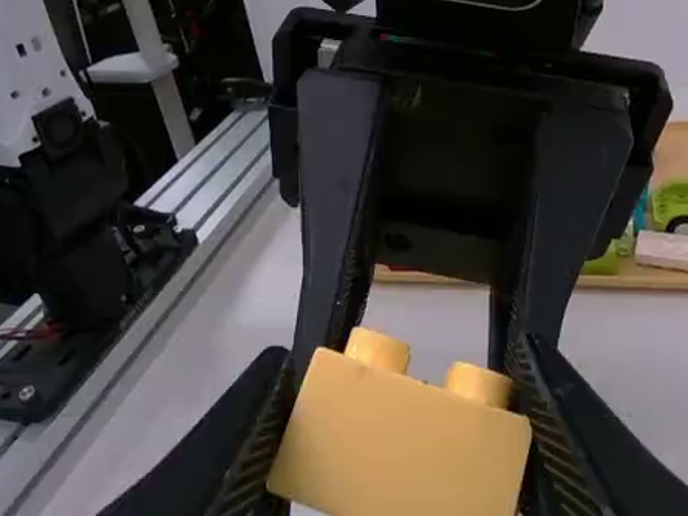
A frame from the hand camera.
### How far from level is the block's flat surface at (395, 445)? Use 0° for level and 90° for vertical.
46°

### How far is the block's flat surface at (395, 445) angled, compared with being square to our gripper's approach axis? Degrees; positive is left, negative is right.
1

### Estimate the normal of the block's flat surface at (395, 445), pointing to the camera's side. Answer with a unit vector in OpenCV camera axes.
(-0.13, -0.11, -0.99)

